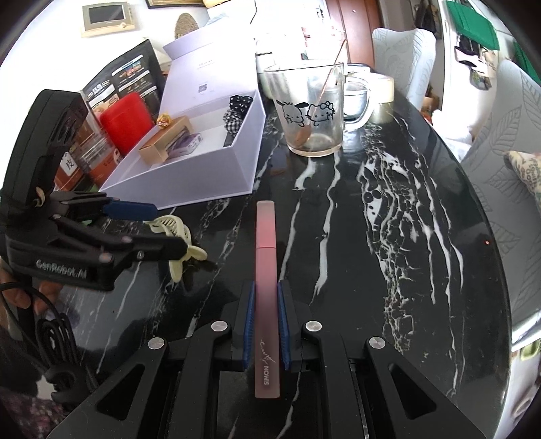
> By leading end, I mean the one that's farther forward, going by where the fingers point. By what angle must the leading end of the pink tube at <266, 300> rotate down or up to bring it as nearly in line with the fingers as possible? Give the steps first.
Ends: upper <264, 201>; lower <268, 398>
Axis, lower to upper (right, down, forward): (-0.03, -0.80, 0.61)
Fingers: (-0.02, -0.20, 0.98)
Result: Turn it down by 41 deg
